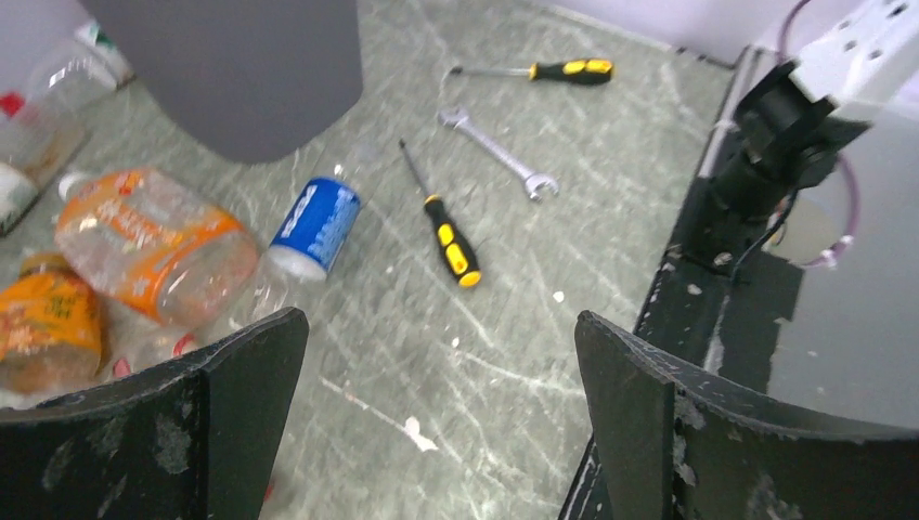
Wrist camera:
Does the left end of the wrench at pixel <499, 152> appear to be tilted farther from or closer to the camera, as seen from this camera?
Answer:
Farther from the camera.
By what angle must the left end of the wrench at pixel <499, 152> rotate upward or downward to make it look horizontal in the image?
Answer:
Turn it 39 deg downward.
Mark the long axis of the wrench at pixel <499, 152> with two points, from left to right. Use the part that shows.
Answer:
<443, 107> and <554, 197>
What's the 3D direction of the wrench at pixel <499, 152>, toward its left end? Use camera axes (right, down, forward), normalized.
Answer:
[-0.66, -0.65, 0.37]
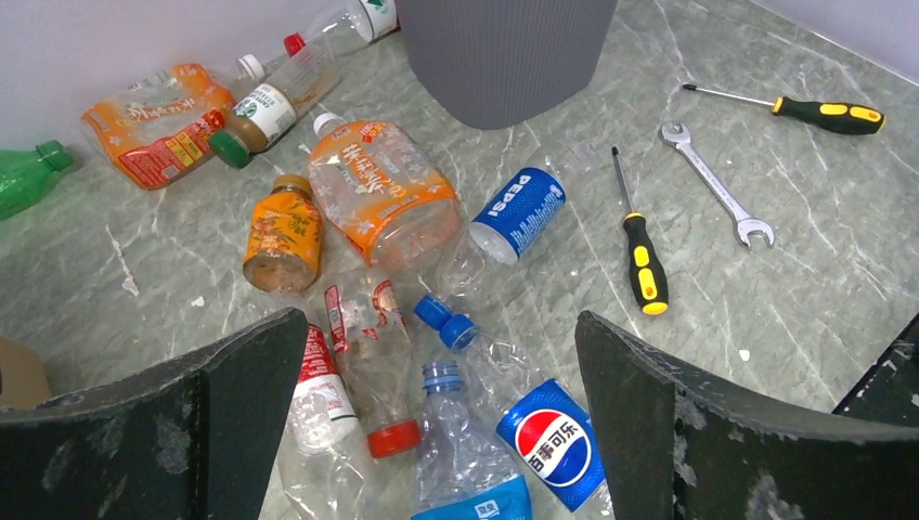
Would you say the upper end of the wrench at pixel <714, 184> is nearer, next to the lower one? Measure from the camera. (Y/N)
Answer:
N
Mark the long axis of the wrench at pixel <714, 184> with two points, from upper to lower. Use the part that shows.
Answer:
<665, 122> and <766, 249>
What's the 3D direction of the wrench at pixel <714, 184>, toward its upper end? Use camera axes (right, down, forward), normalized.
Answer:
[-0.33, -0.82, 0.48]
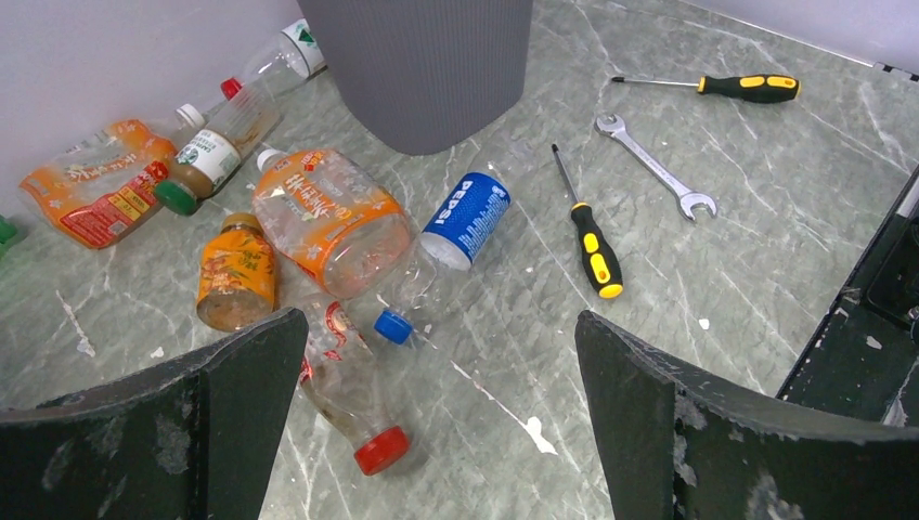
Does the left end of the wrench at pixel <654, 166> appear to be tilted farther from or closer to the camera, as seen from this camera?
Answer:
Farther from the camera.
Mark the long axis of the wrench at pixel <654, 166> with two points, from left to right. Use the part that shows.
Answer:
<600, 115> and <710, 220>
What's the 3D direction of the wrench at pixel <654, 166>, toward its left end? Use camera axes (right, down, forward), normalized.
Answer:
[-0.46, -0.73, 0.50]
